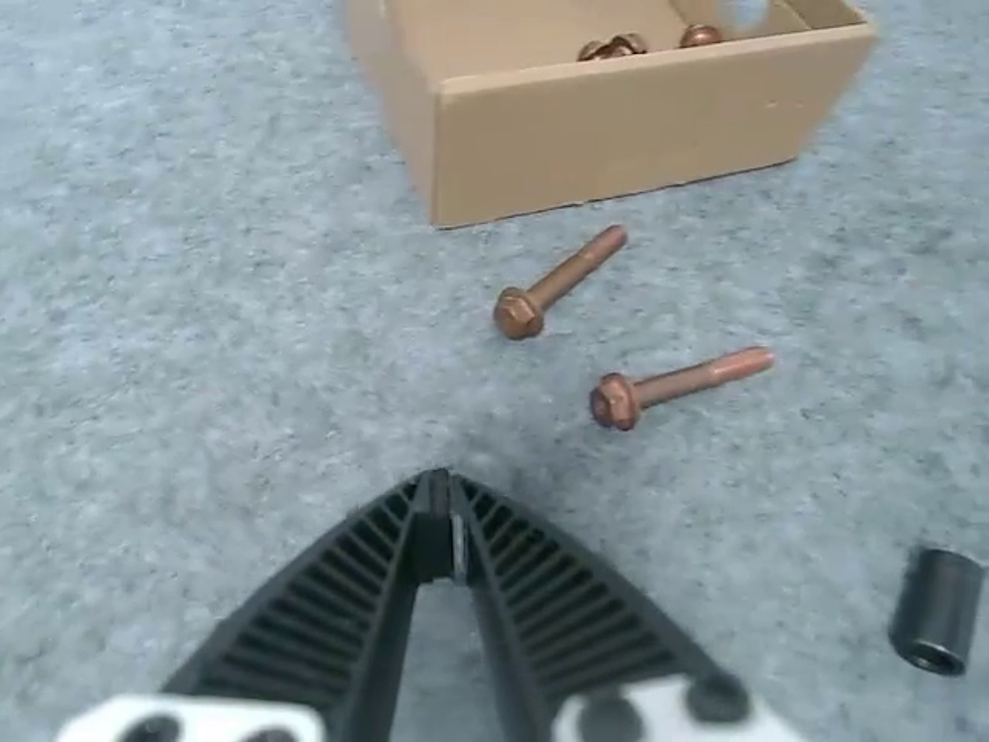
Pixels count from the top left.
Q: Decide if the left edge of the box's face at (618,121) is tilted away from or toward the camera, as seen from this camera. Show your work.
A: Normal (right, down, forward): (0.33, 0.81, -0.49)
Result: Toward
